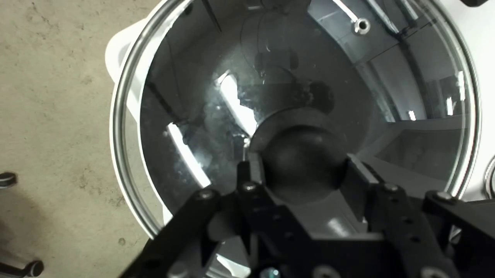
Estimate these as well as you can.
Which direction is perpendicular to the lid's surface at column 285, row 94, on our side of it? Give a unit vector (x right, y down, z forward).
(-0.05, 0.16, -0.99)

